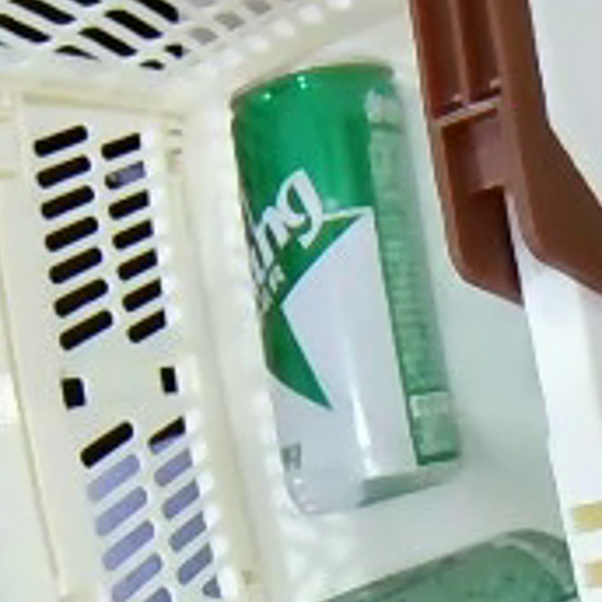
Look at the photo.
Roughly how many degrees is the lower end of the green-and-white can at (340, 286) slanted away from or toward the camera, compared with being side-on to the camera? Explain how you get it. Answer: Ends: lower (376, 502); upper (312, 69)
Axis, upper to lower (right, down, forward): (0.17, 0.98, -0.13)
Result: toward by 8°
